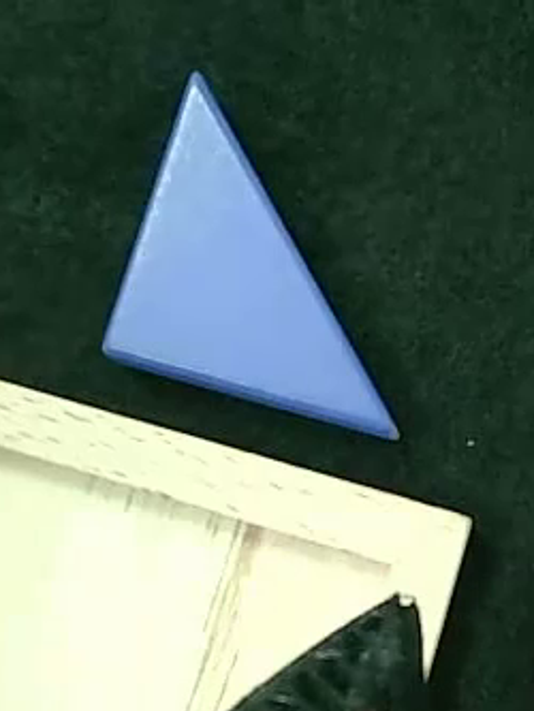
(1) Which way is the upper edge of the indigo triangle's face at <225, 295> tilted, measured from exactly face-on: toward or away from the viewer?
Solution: Away.
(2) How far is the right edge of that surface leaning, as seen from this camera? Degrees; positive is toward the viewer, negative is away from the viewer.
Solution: 15
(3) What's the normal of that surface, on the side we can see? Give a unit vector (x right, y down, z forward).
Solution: x=-0.21, y=-0.22, z=-0.95
